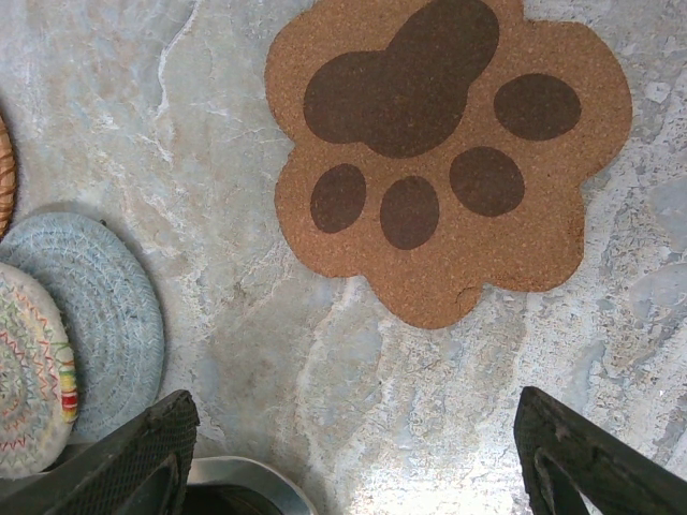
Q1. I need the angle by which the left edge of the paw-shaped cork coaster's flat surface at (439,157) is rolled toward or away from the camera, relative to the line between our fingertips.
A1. away from the camera by 16 deg

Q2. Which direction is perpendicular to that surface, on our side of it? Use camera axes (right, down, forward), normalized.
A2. (-0.30, 0.09, -0.95)

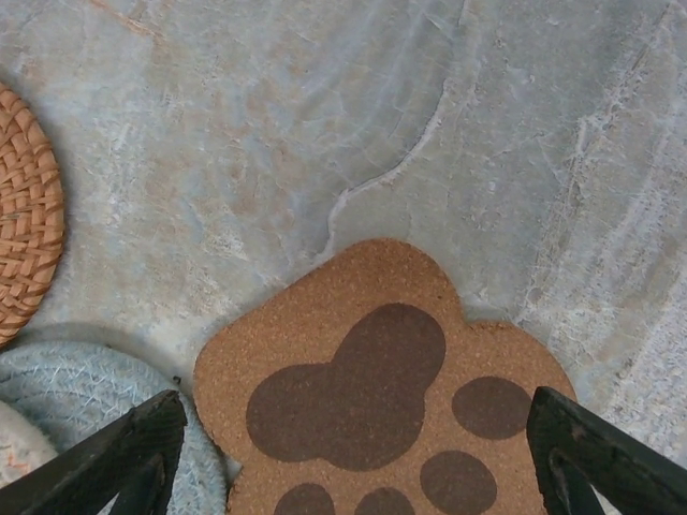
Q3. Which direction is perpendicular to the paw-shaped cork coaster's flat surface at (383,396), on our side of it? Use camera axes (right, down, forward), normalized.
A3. (-0.05, 0.02, -1.00)

